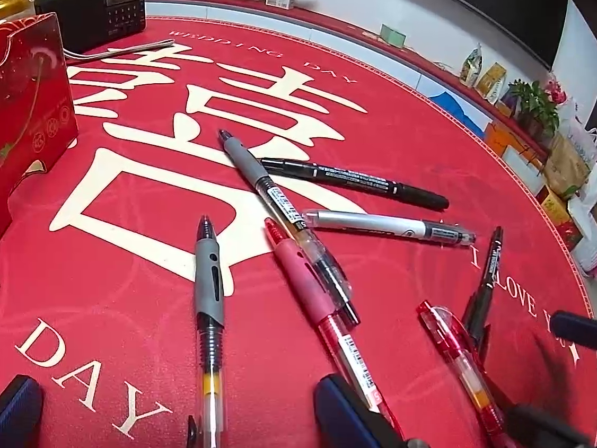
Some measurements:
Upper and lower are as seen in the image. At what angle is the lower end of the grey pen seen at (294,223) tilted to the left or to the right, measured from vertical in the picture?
36° to the right

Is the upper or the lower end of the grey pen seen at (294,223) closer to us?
the lower end

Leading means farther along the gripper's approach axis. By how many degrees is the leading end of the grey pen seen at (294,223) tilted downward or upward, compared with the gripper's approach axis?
42° upward

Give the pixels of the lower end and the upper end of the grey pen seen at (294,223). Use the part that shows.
(359,323) and (219,131)

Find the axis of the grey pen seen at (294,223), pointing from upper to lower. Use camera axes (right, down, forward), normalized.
(0.52, 0.70, -0.48)

